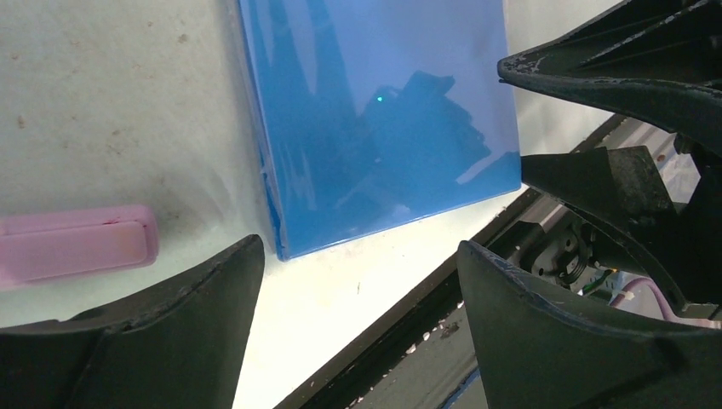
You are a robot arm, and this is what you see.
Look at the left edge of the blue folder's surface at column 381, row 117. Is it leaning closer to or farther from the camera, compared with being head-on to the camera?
closer
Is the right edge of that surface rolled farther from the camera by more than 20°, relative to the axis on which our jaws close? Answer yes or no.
yes
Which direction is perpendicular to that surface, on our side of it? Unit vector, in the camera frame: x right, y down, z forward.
(0.49, 0.09, -0.87)
